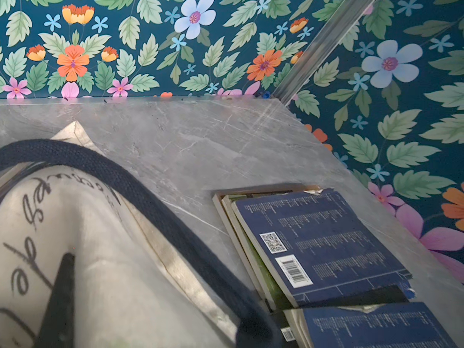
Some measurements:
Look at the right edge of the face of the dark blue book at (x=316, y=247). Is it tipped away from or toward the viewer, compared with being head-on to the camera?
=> Away from the viewer.
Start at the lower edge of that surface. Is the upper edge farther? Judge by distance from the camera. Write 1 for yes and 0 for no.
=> 1
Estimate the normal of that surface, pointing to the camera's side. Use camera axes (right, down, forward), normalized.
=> x=0.44, y=-0.61, z=-0.66
